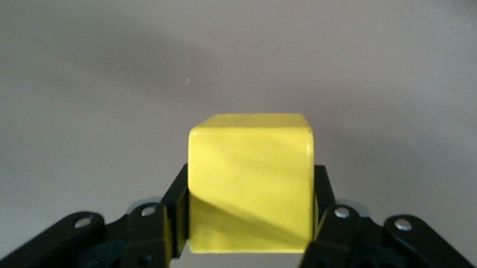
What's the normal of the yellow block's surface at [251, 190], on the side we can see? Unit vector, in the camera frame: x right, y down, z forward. (-0.13, 0.15, -0.98)
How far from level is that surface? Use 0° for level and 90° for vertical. 14°
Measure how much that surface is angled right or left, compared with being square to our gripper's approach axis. Left by 1°
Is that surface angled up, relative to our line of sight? No
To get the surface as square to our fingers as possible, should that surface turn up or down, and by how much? Turn it down by 10°
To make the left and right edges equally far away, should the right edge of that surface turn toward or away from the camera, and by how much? Turn it away from the camera by 6°
